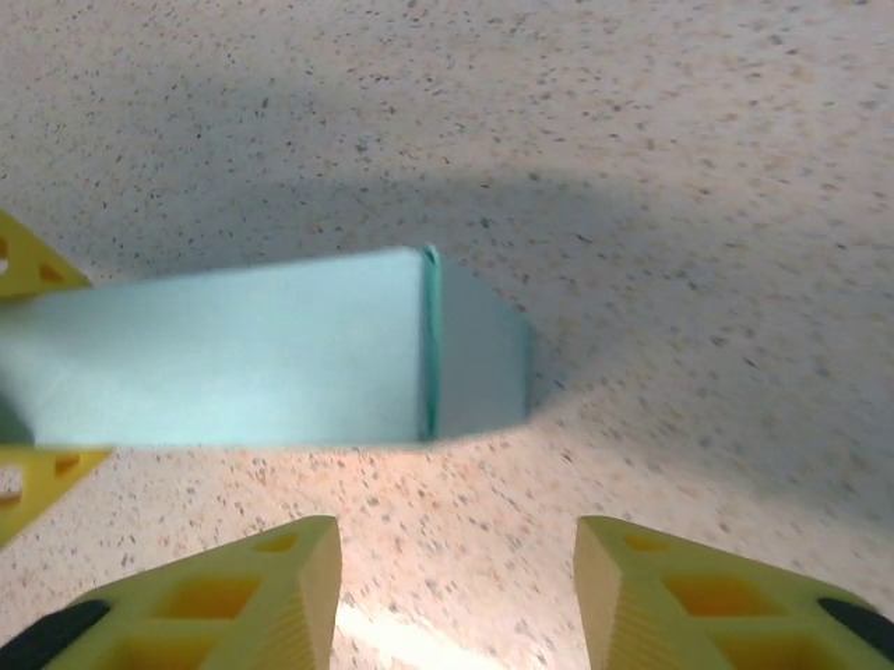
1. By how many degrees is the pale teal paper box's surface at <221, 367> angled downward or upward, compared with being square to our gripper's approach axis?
32 deg up
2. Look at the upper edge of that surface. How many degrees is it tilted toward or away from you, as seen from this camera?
4 deg away
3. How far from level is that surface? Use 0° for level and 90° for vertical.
5 deg
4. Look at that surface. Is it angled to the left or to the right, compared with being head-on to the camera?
left
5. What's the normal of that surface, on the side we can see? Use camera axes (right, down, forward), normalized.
[-0.27, -0.11, -0.96]
